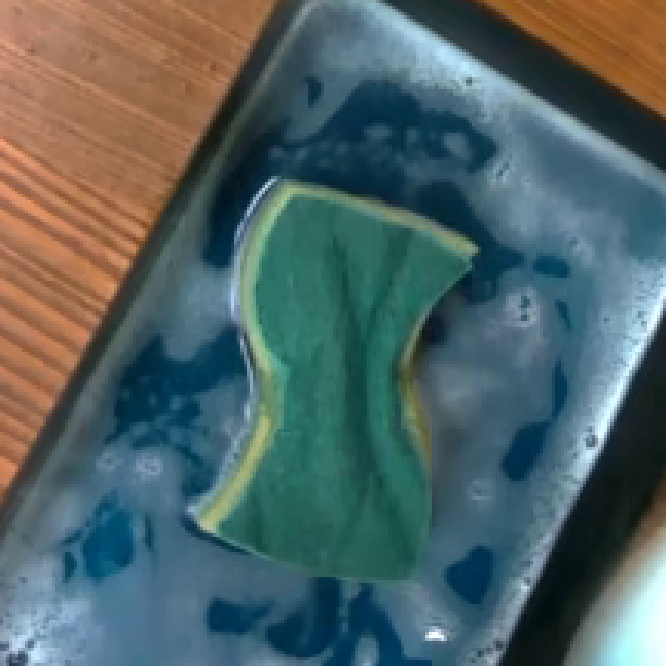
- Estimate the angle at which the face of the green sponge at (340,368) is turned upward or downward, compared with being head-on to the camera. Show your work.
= Normal (right, down, forward): (0.24, 0.04, -0.97)
Result: Down by 4 deg.
